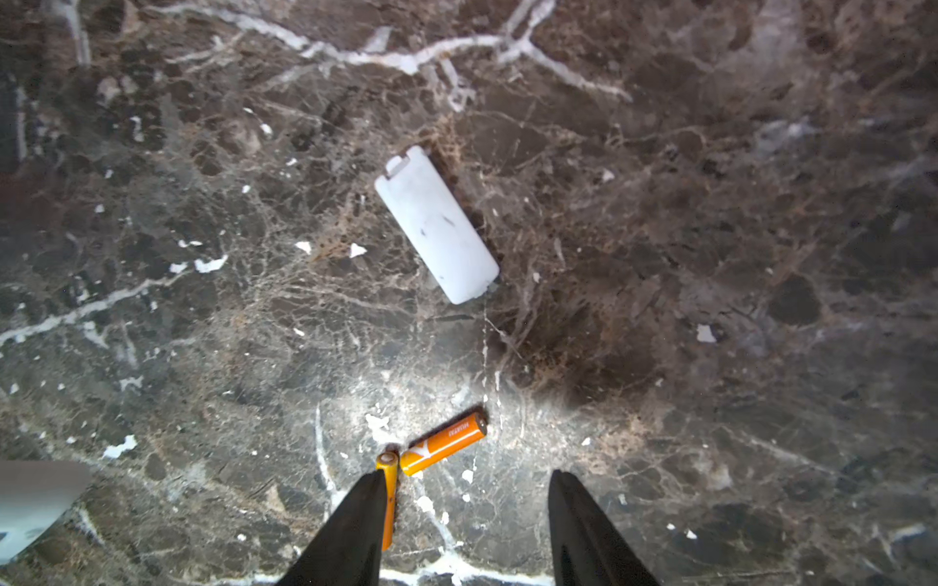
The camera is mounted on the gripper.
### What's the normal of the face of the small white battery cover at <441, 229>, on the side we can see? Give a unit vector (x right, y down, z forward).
x=-0.13, y=0.17, z=-0.98

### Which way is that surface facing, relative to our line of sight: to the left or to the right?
Left.

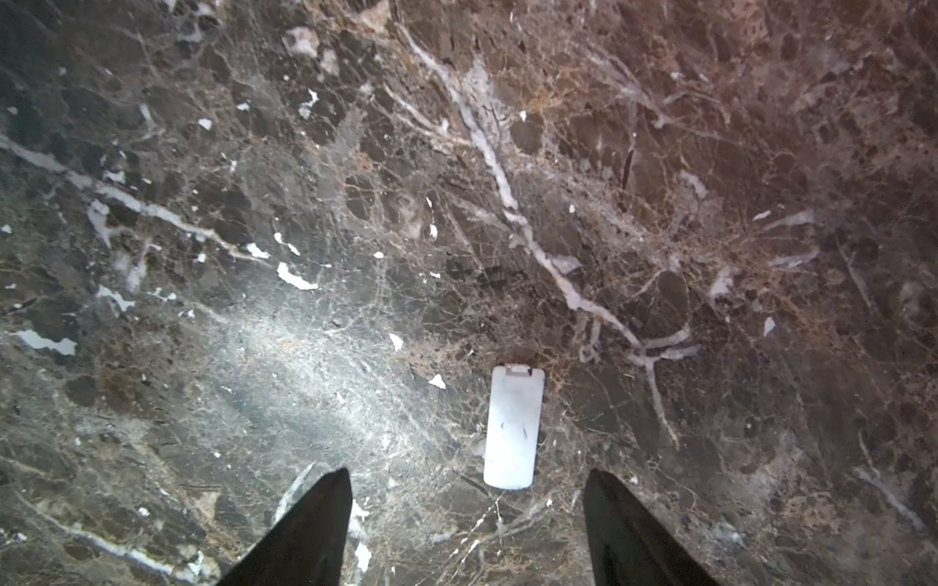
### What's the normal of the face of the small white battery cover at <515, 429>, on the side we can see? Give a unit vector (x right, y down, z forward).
x=0.04, y=0.17, z=-0.98

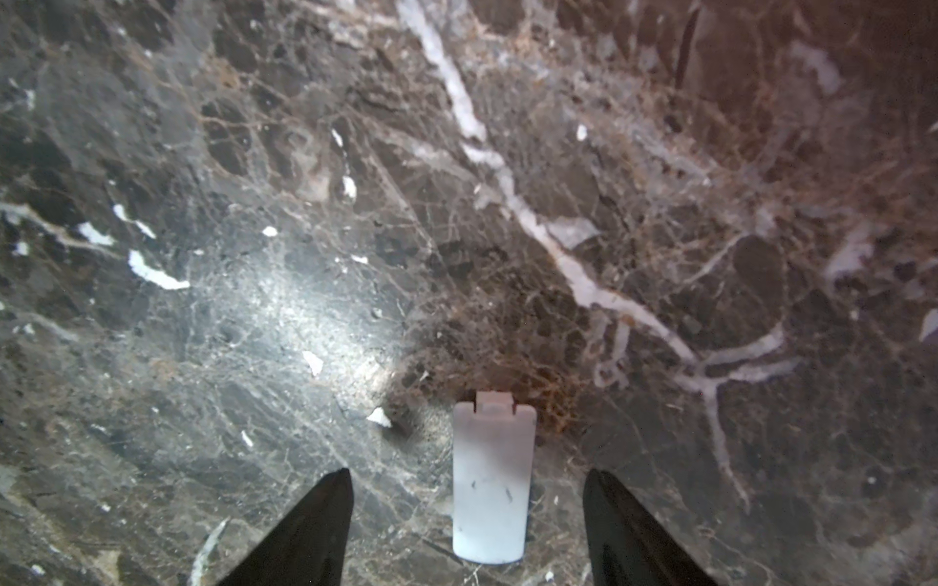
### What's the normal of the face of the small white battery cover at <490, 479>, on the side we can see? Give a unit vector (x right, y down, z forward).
x=-0.06, y=0.34, z=-0.94

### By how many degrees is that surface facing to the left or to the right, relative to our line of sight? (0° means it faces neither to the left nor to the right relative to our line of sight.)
Left by 1 deg.

